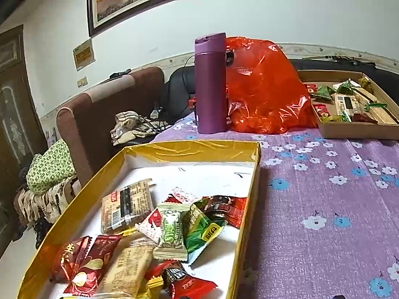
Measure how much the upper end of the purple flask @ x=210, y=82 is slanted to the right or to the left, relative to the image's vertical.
2 deg left

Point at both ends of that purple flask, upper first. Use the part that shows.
x=209, y=33 and x=212, y=133

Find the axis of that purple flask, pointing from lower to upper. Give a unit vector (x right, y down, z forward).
x=-0.12, y=-0.95, z=-0.28

